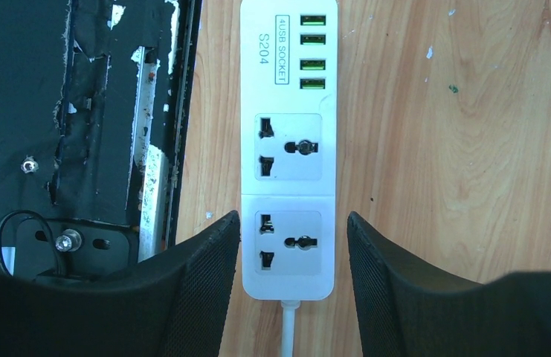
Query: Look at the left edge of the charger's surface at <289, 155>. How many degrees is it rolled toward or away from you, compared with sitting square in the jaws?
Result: 1 degree away.
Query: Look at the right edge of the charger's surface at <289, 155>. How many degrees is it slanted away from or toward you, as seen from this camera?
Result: 4 degrees toward.
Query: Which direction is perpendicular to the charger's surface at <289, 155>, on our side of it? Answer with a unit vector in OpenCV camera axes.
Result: x=-0.11, y=0.08, z=-0.99
